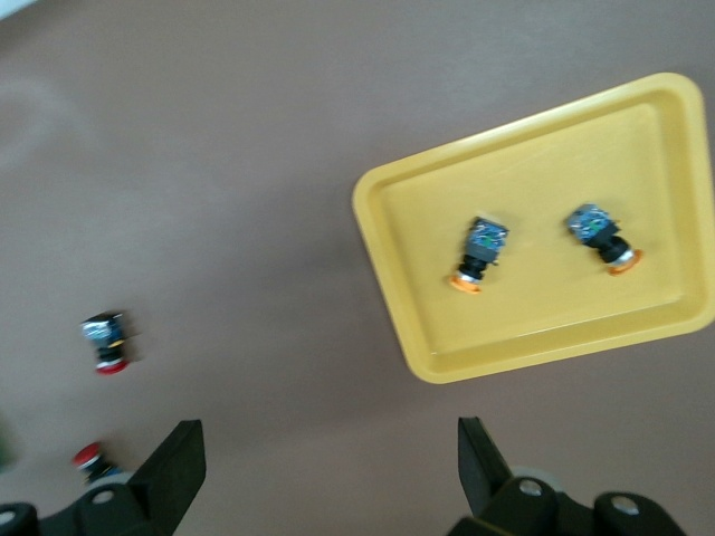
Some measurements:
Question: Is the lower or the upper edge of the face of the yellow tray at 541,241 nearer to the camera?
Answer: Upper

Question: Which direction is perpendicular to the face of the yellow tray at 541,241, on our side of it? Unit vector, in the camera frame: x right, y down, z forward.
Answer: [-0.17, 0.31, -0.94]

